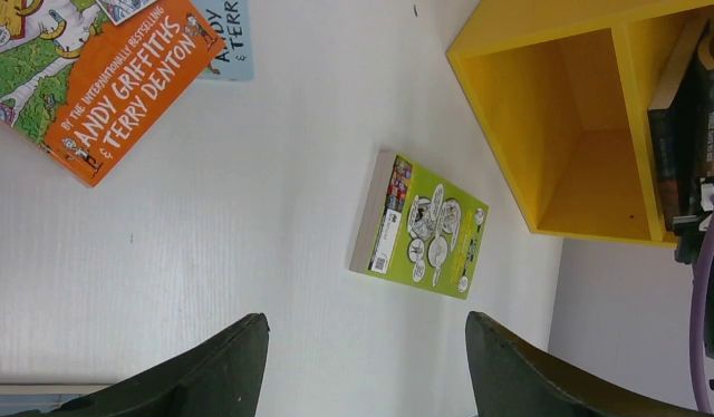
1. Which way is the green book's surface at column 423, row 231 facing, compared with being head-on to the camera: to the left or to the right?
Right.
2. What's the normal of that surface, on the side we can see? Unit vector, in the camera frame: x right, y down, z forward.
x=0.66, y=0.07, z=-0.74
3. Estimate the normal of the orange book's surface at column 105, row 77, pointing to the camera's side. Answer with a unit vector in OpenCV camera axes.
x=0.66, y=0.06, z=-0.75
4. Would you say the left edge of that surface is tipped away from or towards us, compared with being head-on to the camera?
Towards.
